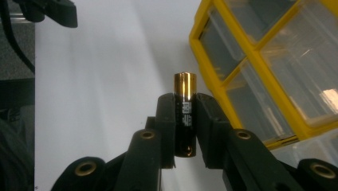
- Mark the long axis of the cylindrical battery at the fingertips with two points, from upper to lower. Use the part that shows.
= x=185, y=72 and x=186, y=157
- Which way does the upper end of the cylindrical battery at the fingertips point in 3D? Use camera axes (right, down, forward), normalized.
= x=0.00, y=-0.99, z=0.15
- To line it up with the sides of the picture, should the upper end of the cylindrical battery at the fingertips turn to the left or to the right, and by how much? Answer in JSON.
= {"turn": "right", "degrees": 1}
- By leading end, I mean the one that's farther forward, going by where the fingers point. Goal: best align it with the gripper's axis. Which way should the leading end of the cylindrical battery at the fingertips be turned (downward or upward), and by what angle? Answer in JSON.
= {"turn": "down", "degrees": 64}
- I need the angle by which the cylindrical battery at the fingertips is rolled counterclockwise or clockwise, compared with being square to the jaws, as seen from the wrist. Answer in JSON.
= {"direction": "none", "degrees": 0}
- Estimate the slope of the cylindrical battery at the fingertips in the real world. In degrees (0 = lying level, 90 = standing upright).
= 20°
